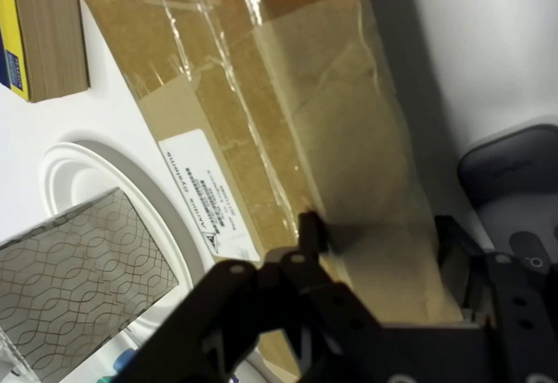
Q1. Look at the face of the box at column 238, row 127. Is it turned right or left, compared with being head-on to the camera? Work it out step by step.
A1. Normal (right, down, forward): (-0.64, 0.41, -0.65)
Result: Left

